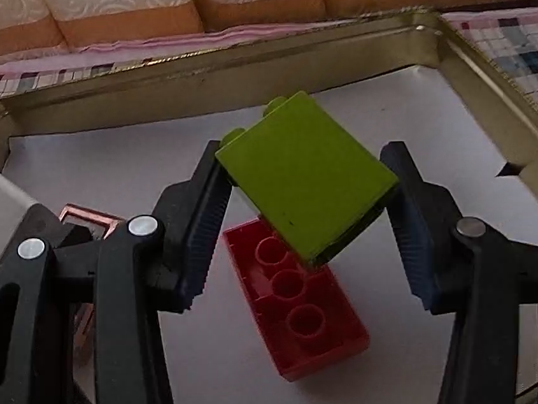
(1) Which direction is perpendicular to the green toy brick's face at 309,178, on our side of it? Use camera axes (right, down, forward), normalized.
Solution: [-0.16, -0.27, -0.95]
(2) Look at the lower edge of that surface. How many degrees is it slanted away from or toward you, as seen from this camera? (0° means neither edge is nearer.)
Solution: Toward by 19°.
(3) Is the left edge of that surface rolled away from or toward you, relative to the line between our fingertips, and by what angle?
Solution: Away by 5°.
